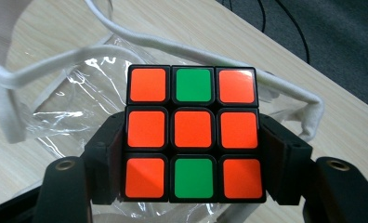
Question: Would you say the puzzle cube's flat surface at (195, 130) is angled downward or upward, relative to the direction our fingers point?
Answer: Up

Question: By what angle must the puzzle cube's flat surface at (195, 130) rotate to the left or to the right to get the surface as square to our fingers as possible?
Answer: Turn it left by 1°

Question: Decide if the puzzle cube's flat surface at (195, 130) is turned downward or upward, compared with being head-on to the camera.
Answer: Up

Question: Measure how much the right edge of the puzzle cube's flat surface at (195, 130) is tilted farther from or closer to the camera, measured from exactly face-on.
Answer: Farther by 8°

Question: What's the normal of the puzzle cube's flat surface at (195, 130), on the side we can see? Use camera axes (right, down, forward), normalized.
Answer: x=0.08, y=-0.23, z=-0.97

